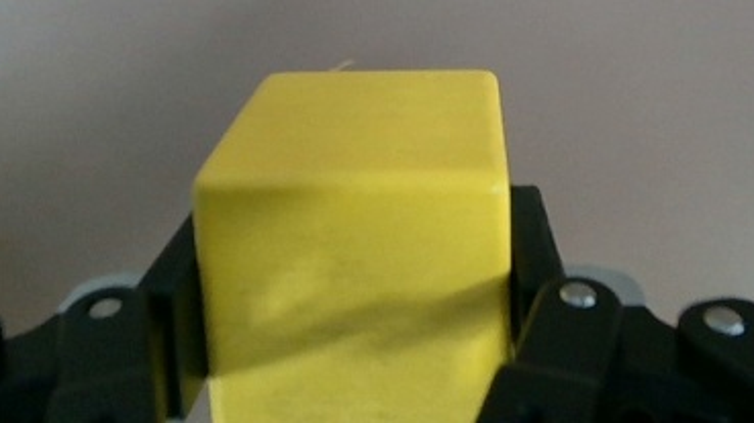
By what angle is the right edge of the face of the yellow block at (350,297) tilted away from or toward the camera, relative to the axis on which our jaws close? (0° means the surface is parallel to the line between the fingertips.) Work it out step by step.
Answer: Normal (right, down, forward): [-0.11, 0.39, -0.91]
Line between the fingertips: [1.00, -0.01, -0.05]
Result: toward by 4 deg
